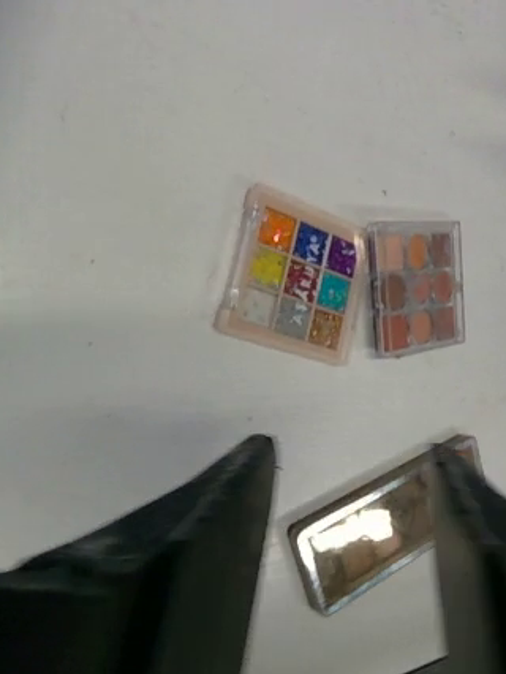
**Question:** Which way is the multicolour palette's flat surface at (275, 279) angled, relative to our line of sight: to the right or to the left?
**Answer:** right

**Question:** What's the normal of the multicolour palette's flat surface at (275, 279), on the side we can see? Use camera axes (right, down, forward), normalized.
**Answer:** [0.42, -0.01, -0.91]

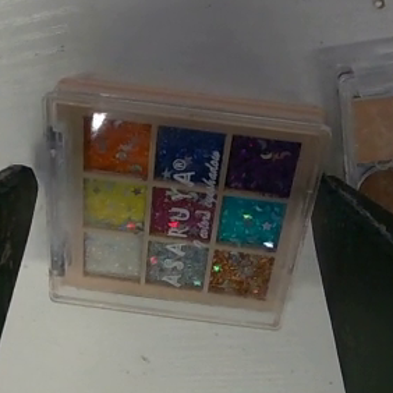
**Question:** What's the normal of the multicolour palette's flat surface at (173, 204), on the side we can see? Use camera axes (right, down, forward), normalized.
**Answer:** [-0.13, 0.60, -0.79]

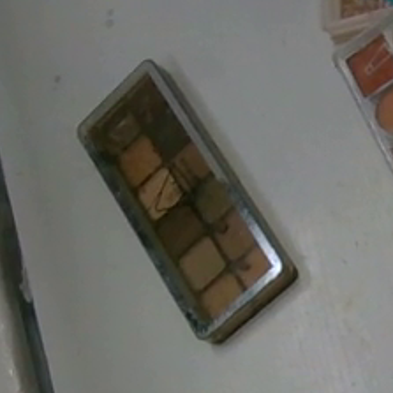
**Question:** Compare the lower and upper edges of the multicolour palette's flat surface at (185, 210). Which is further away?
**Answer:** upper

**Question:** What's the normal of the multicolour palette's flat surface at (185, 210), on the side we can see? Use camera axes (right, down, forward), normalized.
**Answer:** [-0.59, -0.30, -0.75]

